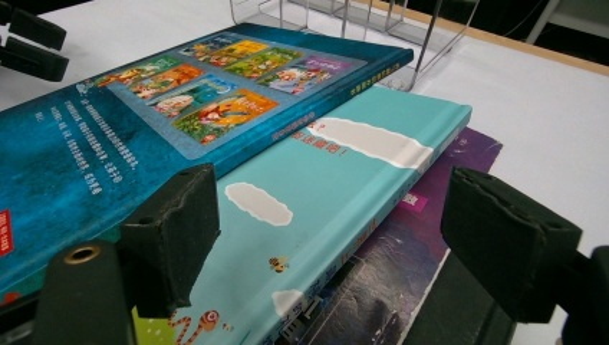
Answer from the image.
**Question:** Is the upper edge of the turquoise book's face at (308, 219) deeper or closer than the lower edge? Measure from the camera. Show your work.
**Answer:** Normal (right, down, forward): [-0.15, -0.75, -0.65]
Result: deeper

